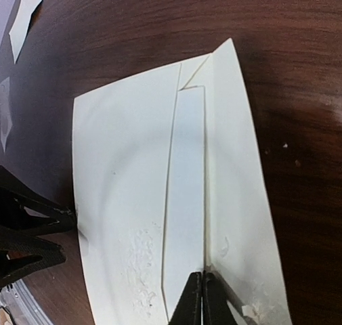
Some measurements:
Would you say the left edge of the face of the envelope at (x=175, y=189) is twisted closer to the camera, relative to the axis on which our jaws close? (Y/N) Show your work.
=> Normal (right, down, forward): (-0.60, 0.01, -0.80)
Line between the fingertips: (0.99, -0.02, -0.13)
Result: N
